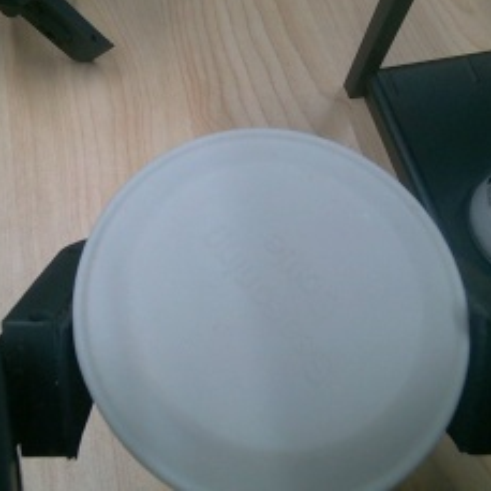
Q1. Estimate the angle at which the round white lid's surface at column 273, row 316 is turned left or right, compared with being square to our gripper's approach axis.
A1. 1 degree right

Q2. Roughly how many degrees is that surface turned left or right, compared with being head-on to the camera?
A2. 10 degrees right

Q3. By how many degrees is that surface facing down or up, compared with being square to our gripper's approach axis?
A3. 38 degrees up

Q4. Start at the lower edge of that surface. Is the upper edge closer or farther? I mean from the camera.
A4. farther

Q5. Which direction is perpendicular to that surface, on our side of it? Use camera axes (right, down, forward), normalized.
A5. [0.11, -0.34, -0.93]

